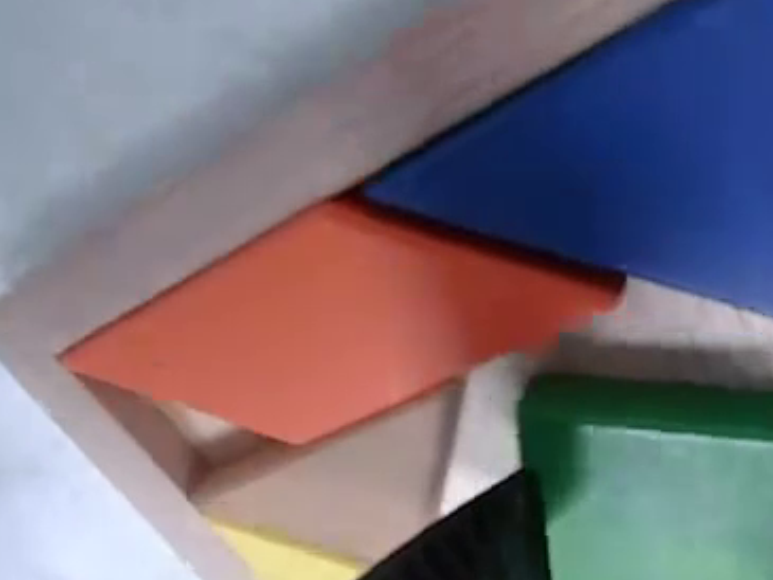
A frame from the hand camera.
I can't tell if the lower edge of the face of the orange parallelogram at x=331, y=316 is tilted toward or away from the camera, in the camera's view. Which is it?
away

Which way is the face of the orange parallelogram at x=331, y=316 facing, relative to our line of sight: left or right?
left

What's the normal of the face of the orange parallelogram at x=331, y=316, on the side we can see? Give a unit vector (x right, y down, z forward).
(-0.35, 0.55, -0.76)

